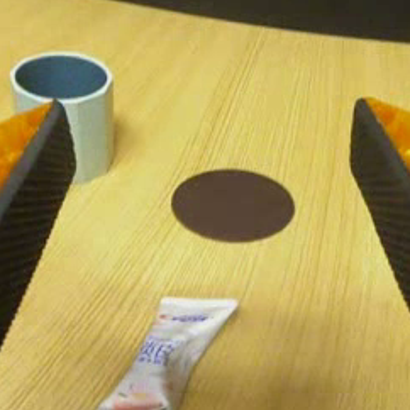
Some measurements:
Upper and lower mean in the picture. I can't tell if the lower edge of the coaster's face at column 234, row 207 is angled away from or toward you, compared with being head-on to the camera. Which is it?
Toward
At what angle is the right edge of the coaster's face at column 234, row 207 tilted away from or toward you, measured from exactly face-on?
Away by 7 deg
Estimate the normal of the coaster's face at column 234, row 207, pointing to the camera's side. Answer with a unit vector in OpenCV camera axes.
x=0.07, y=-0.62, z=-0.78
